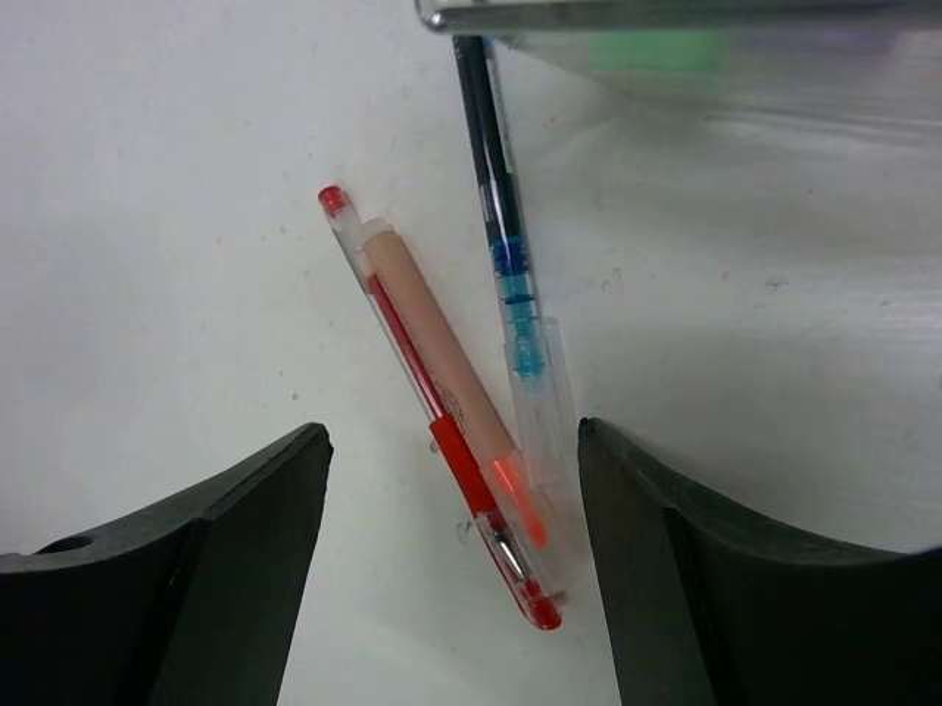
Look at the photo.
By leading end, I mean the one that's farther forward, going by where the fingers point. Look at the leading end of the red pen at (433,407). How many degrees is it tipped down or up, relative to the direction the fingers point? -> 27° up
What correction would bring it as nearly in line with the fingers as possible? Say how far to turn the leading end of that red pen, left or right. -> turn it 29° right
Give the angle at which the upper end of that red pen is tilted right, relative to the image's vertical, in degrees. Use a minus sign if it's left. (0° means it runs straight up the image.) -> -26
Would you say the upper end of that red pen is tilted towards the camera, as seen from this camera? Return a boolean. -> false
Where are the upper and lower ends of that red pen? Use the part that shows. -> (325,188) and (545,632)
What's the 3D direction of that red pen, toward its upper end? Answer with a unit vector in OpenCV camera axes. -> [-0.45, -0.86, 0.22]
